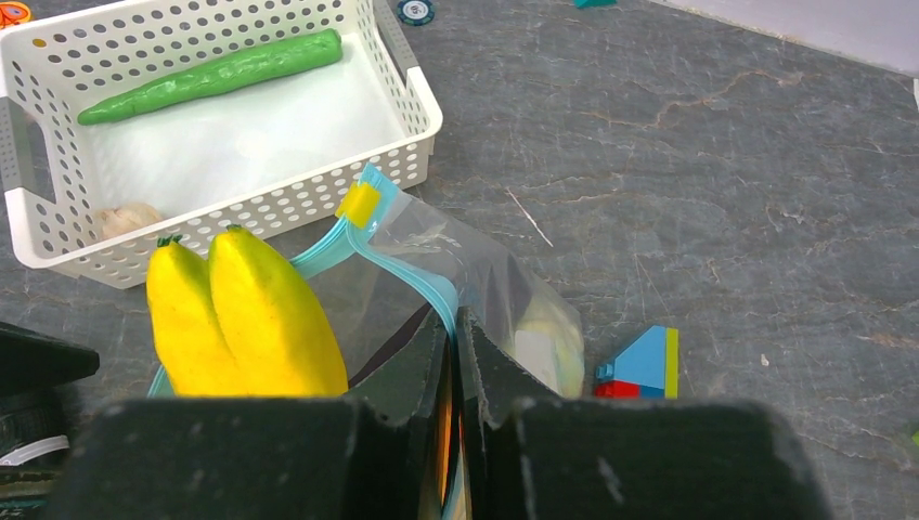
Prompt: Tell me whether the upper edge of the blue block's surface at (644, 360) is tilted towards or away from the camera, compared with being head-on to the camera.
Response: away from the camera

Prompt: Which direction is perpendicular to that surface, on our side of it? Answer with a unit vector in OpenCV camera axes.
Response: x=0.05, y=-0.34, z=-0.94

